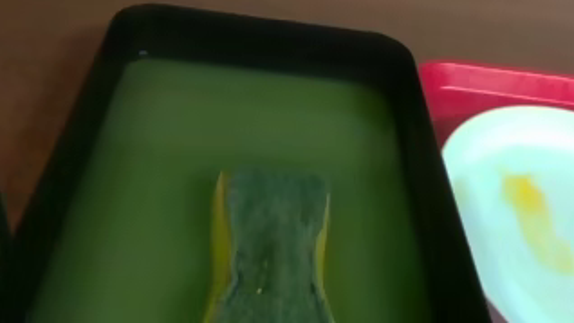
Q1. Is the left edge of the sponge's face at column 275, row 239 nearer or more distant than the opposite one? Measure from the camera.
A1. Nearer

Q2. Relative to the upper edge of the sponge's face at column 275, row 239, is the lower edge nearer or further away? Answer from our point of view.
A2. Nearer

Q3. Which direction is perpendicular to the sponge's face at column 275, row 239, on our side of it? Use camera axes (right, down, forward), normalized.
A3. x=0.18, y=-0.68, z=-0.71

